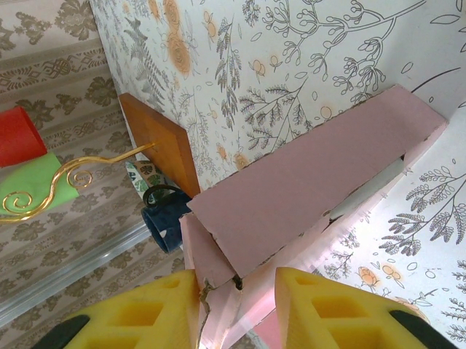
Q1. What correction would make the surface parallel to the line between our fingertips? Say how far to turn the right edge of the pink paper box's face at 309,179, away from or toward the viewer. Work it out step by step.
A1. Normal (right, down, forward): x=0.12, y=-0.56, z=-0.82
Line between the fingertips: x=1.00, y=-0.02, z=-0.01
Result: Turn it toward the viewer by 8°.

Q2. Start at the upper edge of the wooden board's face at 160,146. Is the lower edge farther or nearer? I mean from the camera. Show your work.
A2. Normal (right, down, forward): x=-0.77, y=0.46, z=-0.45
Result: Farther.

